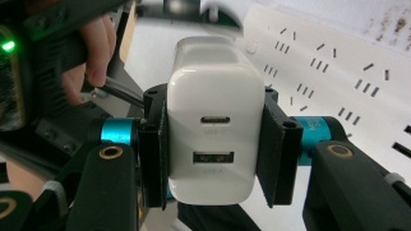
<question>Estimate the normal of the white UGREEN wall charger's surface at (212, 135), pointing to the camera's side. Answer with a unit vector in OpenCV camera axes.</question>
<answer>x=0.07, y=0.37, z=-0.93</answer>
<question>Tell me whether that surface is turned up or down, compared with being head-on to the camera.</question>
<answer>down</answer>
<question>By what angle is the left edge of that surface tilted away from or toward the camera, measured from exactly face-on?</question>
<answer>toward by 6 degrees</answer>
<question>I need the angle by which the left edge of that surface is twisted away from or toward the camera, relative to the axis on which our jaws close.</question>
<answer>away by 1 degree</answer>
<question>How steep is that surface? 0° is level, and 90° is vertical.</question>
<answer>54 degrees</answer>
